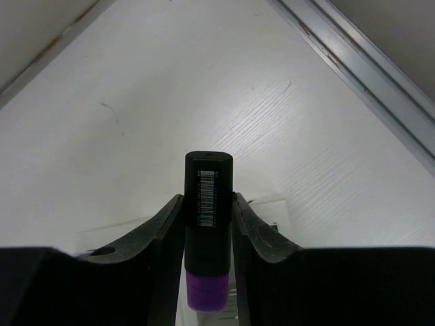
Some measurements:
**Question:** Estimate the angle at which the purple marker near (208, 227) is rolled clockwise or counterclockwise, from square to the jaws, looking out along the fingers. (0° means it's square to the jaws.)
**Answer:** 0 deg

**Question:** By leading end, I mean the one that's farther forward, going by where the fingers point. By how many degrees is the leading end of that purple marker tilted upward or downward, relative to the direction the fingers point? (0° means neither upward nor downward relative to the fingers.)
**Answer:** Up by 56 deg

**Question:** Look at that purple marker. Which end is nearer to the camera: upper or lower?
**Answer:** Upper

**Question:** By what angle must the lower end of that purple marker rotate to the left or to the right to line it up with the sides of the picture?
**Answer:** Turn it left by 1 deg

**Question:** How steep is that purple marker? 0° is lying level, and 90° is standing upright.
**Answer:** 20 deg

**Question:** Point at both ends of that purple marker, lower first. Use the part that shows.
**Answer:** (210, 312) and (206, 151)

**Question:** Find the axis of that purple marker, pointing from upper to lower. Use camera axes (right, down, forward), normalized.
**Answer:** (0.01, 0.96, 0.28)

